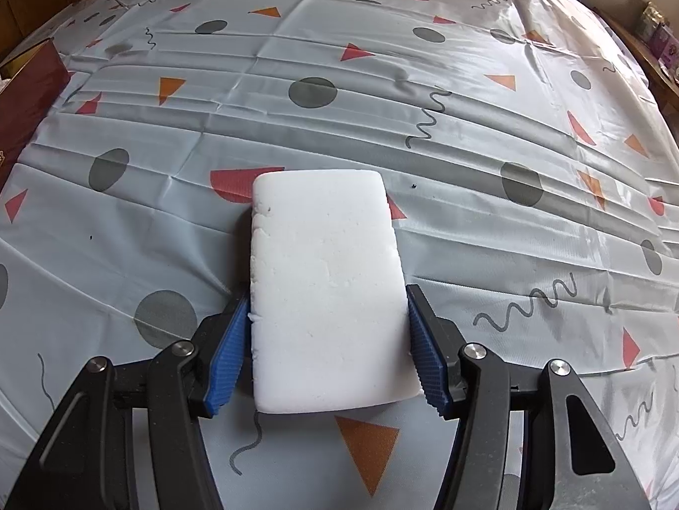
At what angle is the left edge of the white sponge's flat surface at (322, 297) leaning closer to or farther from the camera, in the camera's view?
2 degrees closer

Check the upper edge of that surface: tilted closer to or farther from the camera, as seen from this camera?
Farther

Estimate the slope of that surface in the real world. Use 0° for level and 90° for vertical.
2 degrees

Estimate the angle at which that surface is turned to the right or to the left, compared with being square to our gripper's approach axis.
4 degrees right

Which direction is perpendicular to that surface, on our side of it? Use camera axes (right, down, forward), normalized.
(0.09, -0.34, -0.94)

